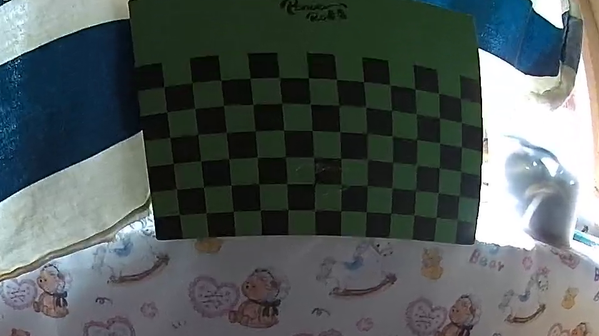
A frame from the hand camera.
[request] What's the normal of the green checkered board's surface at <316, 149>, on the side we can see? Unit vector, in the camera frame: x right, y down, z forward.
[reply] (0.12, 0.08, -0.99)
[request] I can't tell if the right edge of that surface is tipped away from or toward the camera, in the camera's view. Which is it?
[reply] away from the camera
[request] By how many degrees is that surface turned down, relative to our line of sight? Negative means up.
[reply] 2
